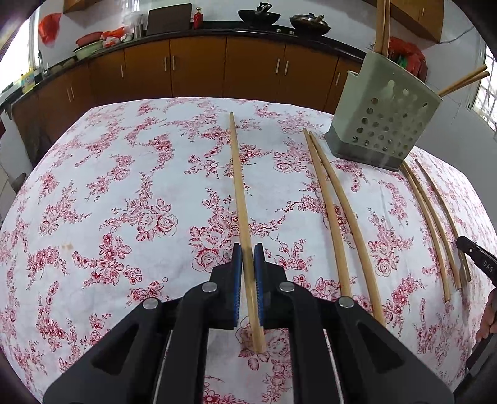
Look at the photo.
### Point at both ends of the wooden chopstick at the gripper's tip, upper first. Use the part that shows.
(231,112) and (259,353)

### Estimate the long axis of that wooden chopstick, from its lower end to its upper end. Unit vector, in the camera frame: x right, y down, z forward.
(-0.11, -0.79, 0.61)

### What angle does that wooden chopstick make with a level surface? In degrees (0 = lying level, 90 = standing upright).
0°

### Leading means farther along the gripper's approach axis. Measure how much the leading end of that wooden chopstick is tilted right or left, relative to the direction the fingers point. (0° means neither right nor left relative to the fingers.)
left by 8°

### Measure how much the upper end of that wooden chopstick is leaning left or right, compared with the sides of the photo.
left by 7°

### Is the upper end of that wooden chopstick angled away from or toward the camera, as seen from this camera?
away from the camera

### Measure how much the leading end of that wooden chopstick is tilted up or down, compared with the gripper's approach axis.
up by 37°

